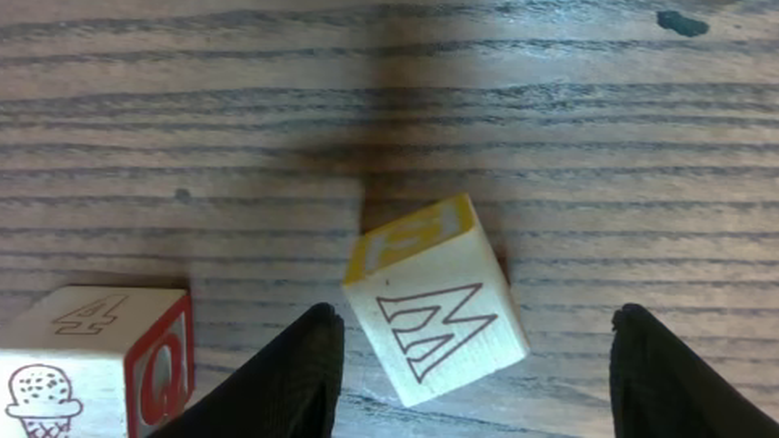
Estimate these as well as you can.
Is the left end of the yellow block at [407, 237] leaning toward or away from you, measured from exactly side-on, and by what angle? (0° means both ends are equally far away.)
away from me by 3°
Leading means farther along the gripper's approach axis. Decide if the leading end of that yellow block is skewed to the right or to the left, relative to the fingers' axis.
to the right
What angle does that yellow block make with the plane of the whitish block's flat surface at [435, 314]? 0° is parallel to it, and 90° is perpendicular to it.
8°
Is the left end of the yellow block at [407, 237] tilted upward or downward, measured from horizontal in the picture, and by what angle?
downward by 25°
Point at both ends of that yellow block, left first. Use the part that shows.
[338, 269] and [472, 208]
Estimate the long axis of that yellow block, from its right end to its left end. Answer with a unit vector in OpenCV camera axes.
x=-0.91, y=0.41, z=0.06
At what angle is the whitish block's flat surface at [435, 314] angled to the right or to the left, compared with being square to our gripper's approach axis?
to the right by 4°
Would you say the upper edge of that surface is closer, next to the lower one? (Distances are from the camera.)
yes
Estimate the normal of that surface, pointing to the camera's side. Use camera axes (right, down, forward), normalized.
x=-0.08, y=0.29, z=-0.95
